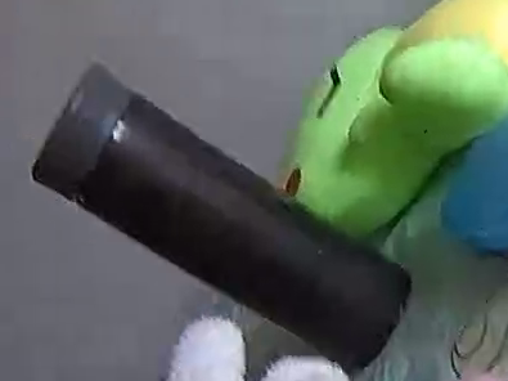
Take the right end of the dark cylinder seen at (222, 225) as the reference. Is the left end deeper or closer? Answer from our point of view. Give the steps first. Ends: left (59, 114); right (392, 330)
Axis, right to left (right, down, forward): x=-0.84, y=-0.53, z=-0.15
Result: closer
